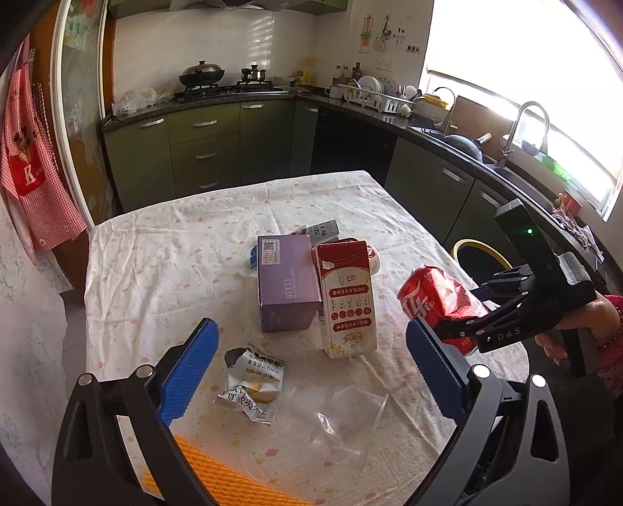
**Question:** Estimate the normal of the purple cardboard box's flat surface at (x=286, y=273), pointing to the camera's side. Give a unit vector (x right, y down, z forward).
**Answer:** (0.16, -0.59, -0.79)

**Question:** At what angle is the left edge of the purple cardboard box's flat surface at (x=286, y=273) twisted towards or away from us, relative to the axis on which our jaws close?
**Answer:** 8° towards.

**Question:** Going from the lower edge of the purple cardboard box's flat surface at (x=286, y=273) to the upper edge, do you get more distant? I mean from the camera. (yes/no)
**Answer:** Yes.

